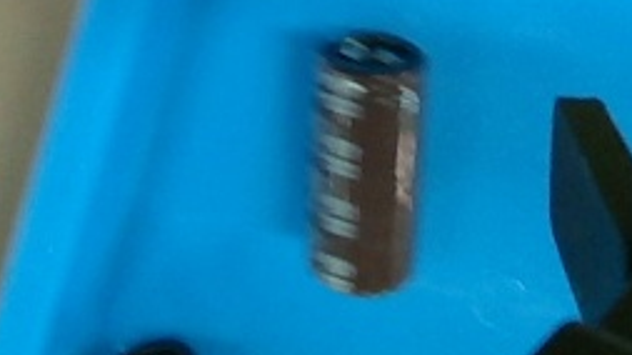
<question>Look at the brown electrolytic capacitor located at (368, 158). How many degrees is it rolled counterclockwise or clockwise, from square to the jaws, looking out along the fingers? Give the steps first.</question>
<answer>Ends: upper (372, 32); lower (364, 295)
Axis, lower to upper (right, down, forward): [0.02, -0.90, -0.44]
Fingers: [0.01, -0.46, 0.89]
Result: 3° CW.</answer>
